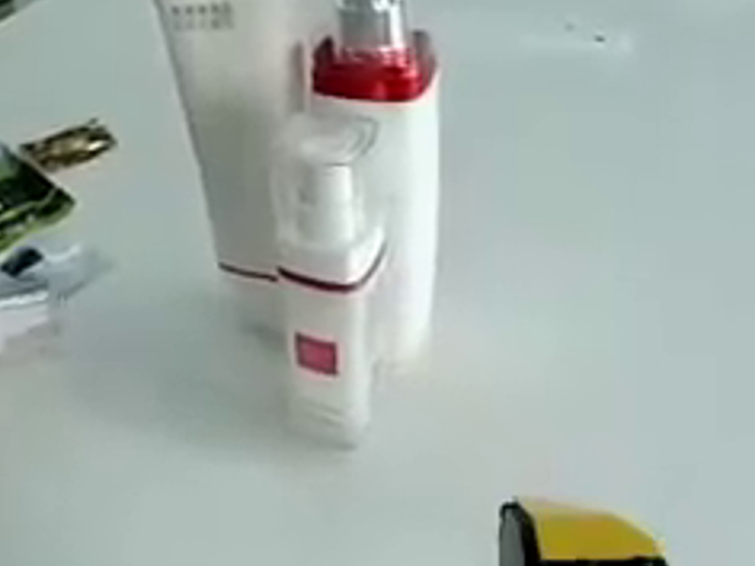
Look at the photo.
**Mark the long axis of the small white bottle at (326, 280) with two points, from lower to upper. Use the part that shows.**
(330, 446) and (314, 115)

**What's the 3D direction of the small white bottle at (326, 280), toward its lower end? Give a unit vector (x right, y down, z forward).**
x=0.01, y=0.83, z=0.56

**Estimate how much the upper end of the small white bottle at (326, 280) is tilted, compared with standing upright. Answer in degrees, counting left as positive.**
0

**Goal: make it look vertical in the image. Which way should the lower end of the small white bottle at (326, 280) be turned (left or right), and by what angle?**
turn it left by 3°

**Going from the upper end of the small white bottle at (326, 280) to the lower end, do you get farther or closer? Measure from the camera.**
farther

